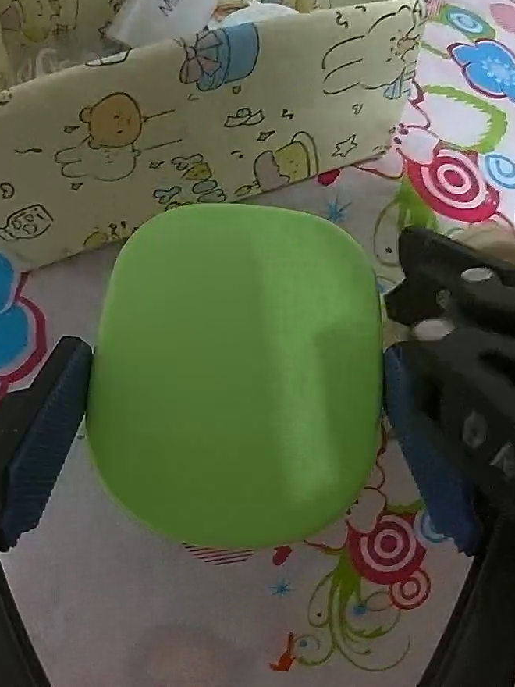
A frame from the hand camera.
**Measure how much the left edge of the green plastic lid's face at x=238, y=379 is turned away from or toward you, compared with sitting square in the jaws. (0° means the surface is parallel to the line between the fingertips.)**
2 deg away from me

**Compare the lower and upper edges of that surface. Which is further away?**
the upper edge

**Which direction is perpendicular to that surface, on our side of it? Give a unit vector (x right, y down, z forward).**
[0.02, -0.27, -0.96]

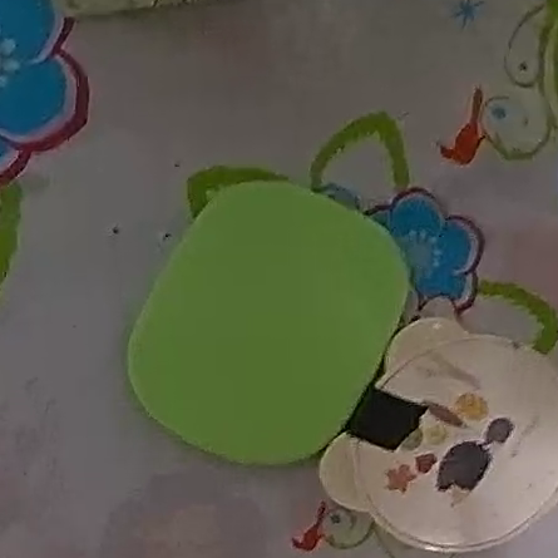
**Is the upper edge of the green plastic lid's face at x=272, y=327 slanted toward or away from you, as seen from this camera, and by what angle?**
5 deg away from me

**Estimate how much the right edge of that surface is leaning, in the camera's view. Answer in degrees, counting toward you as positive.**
-3

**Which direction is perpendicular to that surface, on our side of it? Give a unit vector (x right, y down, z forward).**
[0.06, -0.15, -0.99]

